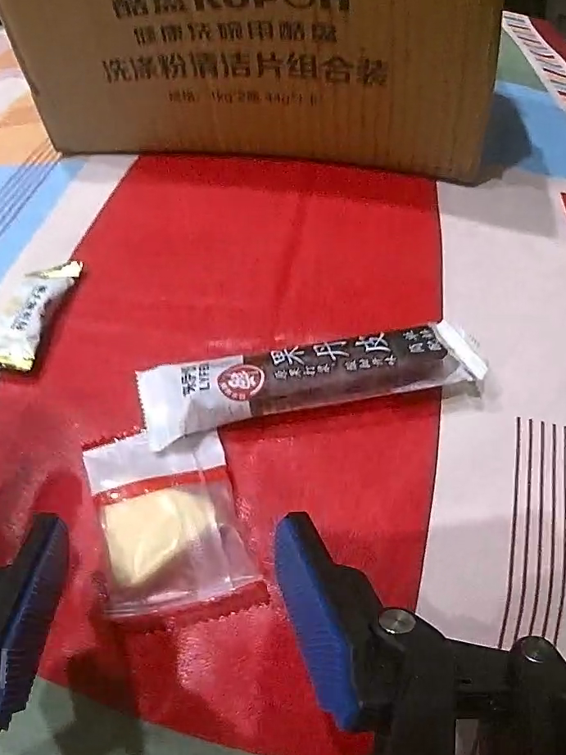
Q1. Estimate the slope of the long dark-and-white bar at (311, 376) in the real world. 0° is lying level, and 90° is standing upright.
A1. 1°.

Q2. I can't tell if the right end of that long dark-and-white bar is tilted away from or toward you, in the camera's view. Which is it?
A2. Away from me.

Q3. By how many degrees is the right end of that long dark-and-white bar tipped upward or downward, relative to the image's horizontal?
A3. 11° upward.

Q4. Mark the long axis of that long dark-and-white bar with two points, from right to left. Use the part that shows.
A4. (481, 342) and (139, 409)

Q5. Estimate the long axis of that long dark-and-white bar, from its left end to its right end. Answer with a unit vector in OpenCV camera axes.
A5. (0.98, -0.19, 0.08)

